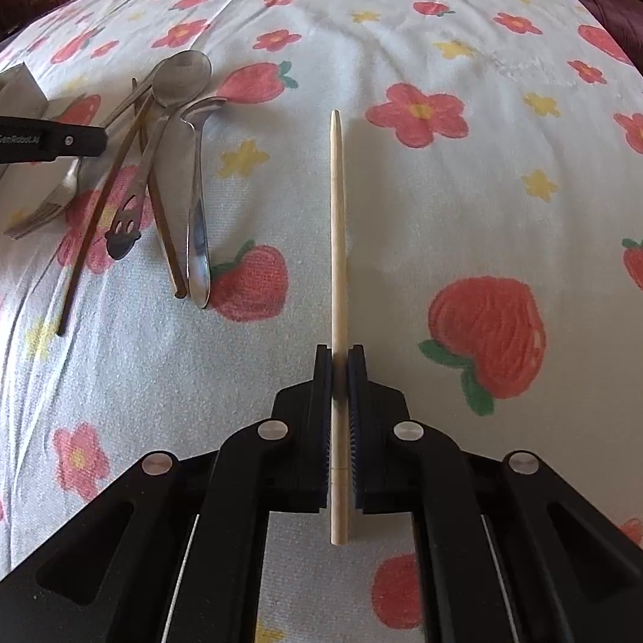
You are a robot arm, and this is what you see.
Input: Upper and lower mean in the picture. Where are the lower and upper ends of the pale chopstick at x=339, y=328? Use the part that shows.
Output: x=342, y=544 and x=336, y=110
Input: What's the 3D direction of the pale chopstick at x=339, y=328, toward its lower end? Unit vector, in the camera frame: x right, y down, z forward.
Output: x=-0.01, y=0.94, z=-0.34
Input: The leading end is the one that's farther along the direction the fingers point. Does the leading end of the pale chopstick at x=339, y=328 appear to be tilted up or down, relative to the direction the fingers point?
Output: Up.
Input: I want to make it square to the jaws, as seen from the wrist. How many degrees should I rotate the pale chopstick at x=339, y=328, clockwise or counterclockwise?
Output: Turn it clockwise by 1 deg.
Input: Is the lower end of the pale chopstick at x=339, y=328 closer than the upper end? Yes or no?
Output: Yes.
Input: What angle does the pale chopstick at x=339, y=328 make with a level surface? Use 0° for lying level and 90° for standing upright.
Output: 1 deg.
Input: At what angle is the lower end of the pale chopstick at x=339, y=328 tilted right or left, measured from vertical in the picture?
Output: Right by 1 deg.
